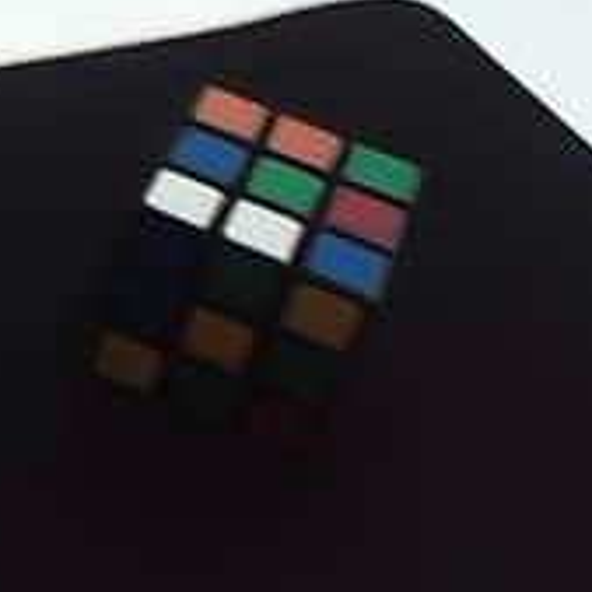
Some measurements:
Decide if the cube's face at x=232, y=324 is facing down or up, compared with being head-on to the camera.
down
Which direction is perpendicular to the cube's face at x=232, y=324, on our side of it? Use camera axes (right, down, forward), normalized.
[-0.23, 0.59, -0.77]
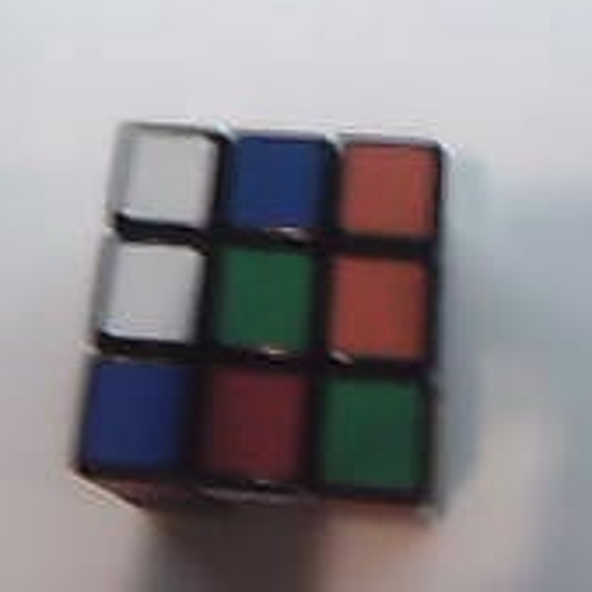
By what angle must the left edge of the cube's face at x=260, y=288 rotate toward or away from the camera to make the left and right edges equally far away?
turn it 7 deg toward the camera
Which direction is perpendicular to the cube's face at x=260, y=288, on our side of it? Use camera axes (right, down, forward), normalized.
[-0.10, -0.22, -0.97]
